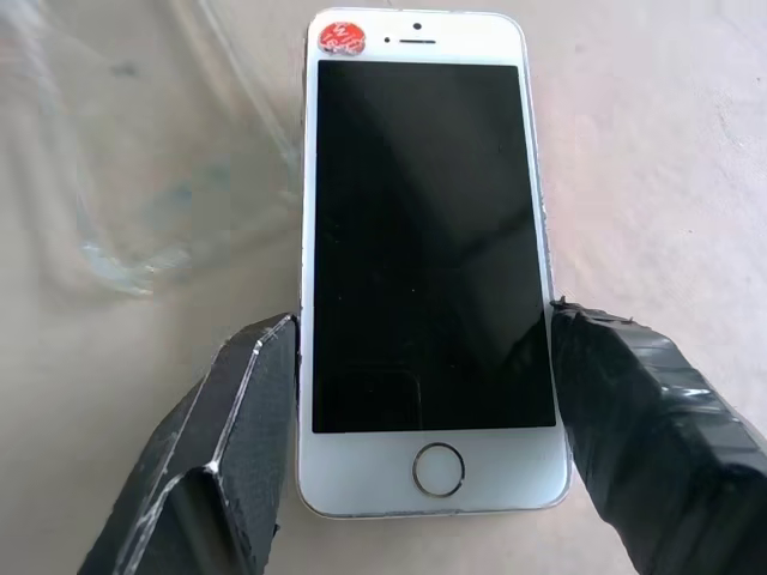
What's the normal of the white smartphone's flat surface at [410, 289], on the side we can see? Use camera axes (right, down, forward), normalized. x=0.06, y=-0.25, z=-0.96
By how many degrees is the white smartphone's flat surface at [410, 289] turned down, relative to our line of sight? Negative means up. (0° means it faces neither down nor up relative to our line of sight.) -15
